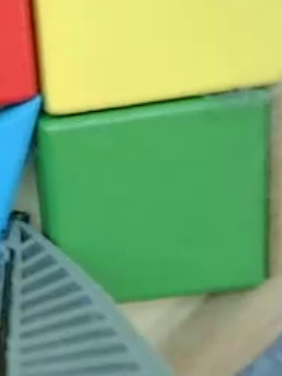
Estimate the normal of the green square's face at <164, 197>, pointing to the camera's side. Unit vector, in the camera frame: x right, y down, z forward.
[0.29, 0.44, -0.85]
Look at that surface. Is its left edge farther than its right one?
no
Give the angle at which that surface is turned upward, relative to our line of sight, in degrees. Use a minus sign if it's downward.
-28
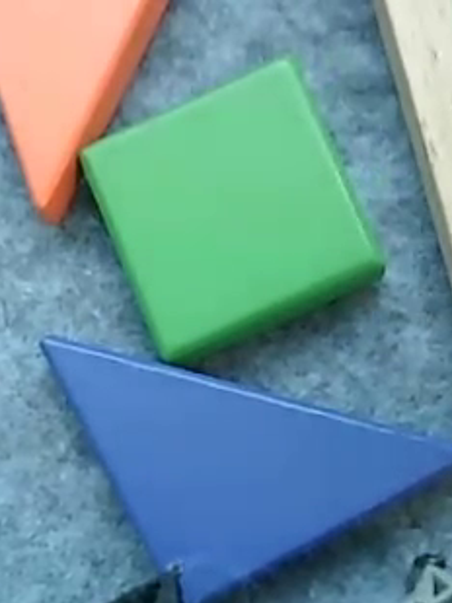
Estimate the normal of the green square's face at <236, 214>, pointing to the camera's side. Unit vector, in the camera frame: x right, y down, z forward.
[-0.09, -0.28, -0.96]
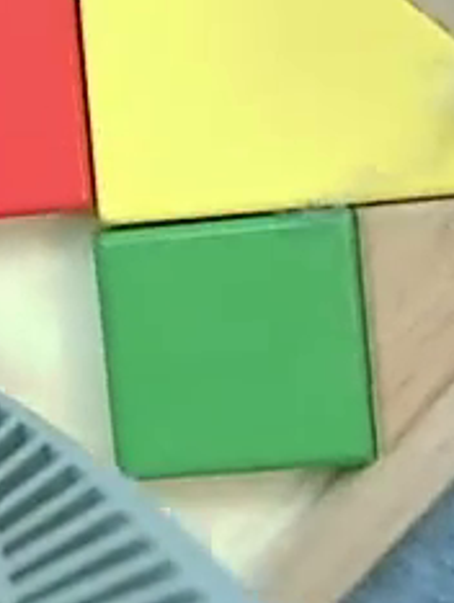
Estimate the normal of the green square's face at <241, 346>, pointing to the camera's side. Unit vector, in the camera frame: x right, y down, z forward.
[0.16, 0.16, -0.97]
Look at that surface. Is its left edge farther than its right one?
no
